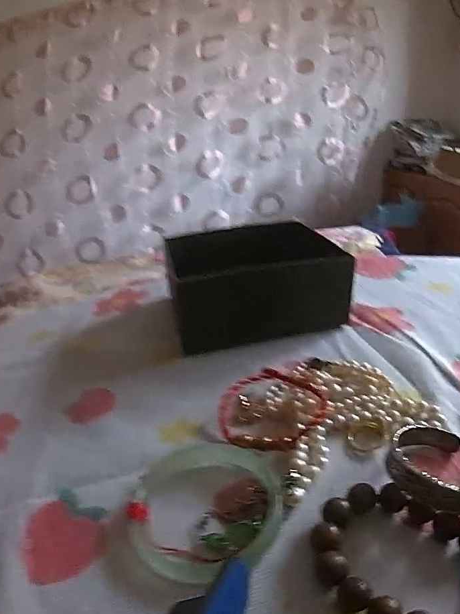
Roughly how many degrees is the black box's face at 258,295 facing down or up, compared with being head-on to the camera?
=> 23° down
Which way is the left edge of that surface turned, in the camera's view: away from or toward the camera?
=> Toward
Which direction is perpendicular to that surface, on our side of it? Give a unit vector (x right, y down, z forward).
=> [0.21, 0.39, -0.90]
